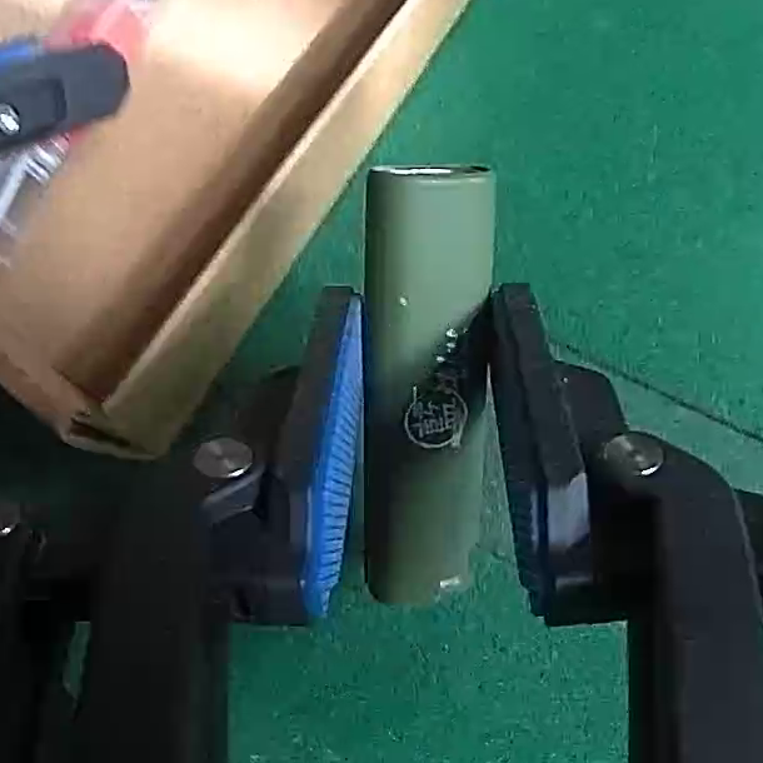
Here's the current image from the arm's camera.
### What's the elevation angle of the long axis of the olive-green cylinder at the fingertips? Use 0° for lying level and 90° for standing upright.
37 deg

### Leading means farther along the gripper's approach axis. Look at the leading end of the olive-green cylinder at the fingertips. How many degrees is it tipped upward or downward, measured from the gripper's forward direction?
75 deg up

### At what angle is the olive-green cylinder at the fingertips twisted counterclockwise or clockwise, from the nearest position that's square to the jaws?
1 deg CW

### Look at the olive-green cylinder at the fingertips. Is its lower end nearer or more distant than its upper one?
more distant

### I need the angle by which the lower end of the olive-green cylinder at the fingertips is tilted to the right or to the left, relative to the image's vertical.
1 deg left

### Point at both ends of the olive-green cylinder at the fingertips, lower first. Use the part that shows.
x=421, y=604 and x=426, y=166

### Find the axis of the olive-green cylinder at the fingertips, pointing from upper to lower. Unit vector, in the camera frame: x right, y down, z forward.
x=0.00, y=0.94, z=0.34

